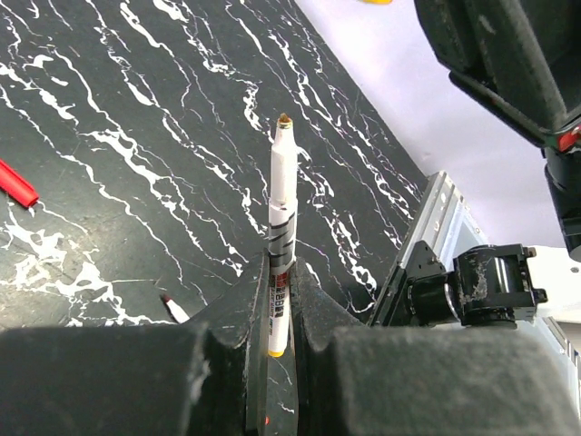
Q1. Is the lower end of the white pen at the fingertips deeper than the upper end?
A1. Yes.

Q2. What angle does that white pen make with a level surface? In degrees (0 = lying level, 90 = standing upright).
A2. 44°.

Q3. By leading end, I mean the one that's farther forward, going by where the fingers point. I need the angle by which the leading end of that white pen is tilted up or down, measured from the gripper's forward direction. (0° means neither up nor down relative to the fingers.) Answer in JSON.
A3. {"direction": "up", "degrees": 73}

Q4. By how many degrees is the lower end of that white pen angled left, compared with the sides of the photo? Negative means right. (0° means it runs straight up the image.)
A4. 3

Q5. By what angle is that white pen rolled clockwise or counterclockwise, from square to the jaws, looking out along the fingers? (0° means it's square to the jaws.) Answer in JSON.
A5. {"direction": "clockwise", "degrees": 2}

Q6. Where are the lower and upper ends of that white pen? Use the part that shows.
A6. [277, 356] and [288, 114]

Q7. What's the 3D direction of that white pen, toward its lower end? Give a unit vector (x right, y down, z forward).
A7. x=-0.05, y=0.84, z=0.54

